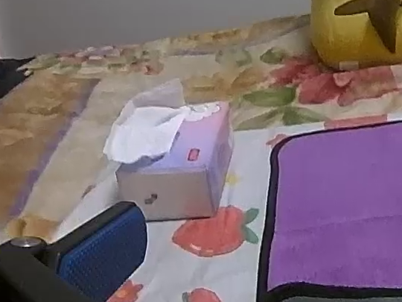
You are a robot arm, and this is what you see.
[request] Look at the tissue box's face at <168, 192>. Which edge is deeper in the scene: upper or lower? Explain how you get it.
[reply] Normal (right, down, forward): x=-0.18, y=0.42, z=-0.89
Result: lower
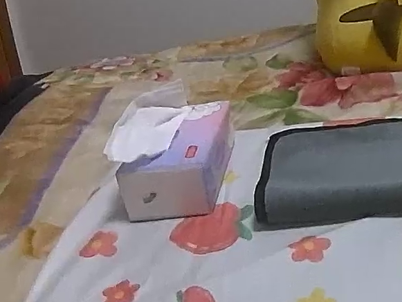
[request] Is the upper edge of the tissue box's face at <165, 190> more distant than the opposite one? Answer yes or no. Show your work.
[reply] Normal (right, down, forward): x=-0.21, y=0.40, z=-0.89
Result: no
